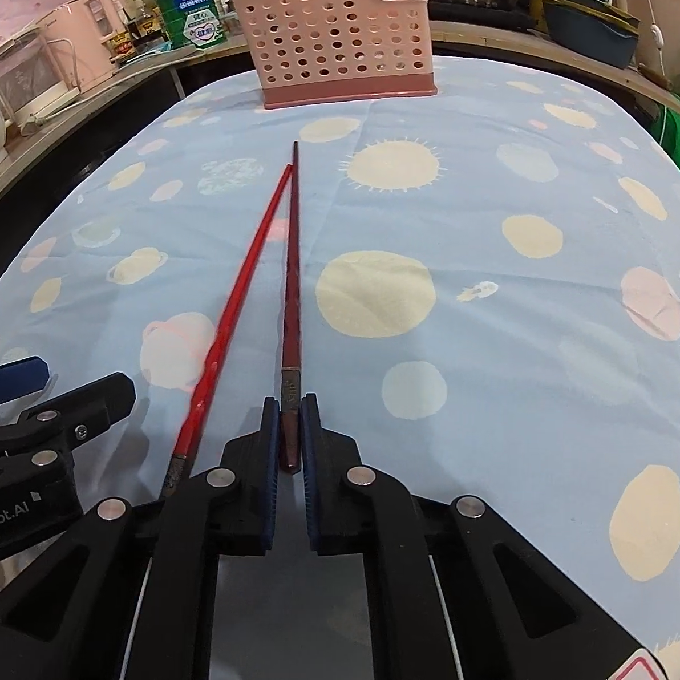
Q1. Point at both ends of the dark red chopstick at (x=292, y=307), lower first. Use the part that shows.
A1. (x=289, y=473) and (x=295, y=141)

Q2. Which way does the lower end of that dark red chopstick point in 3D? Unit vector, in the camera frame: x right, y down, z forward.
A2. x=0.07, y=0.82, z=-0.57

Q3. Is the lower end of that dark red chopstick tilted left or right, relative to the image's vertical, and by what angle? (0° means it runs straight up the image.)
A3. 1° left

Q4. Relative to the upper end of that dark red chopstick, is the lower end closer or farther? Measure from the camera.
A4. closer

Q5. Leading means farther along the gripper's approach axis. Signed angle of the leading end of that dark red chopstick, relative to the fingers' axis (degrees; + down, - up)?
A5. -37

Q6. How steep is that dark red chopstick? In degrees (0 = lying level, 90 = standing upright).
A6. 2°

